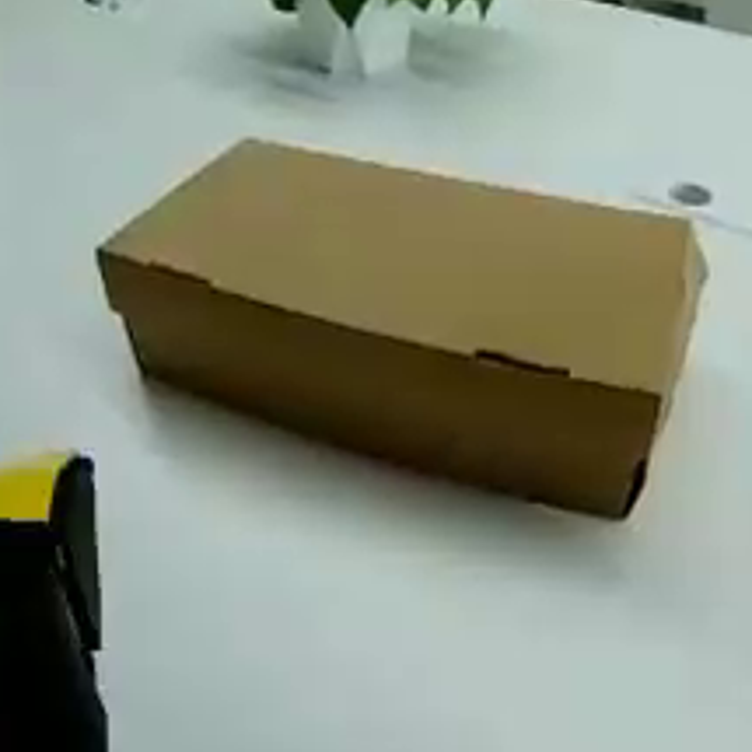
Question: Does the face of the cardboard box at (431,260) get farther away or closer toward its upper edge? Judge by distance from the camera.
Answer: Farther away.

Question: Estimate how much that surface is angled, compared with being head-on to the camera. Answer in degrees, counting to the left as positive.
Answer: 1

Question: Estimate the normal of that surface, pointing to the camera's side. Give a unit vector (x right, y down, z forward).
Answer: x=-0.06, y=-0.73, z=-0.68

